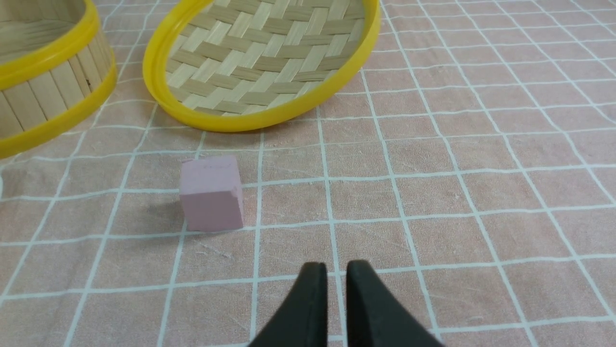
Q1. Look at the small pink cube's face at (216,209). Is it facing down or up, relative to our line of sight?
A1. down

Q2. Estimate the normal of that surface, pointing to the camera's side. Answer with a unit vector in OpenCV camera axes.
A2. (0.07, 0.64, -0.76)

